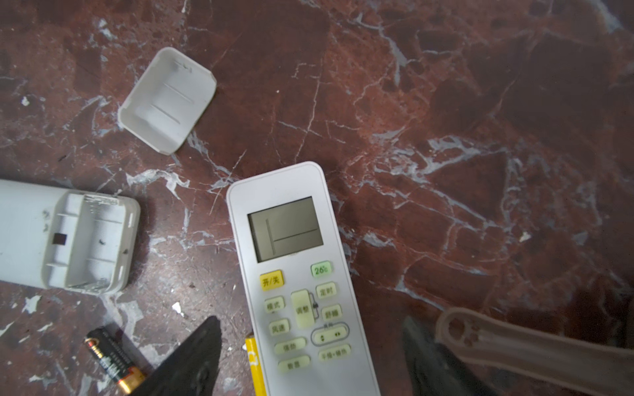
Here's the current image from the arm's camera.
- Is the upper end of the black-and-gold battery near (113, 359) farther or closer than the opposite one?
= farther
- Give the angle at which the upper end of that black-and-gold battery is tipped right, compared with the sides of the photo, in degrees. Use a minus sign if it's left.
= -39
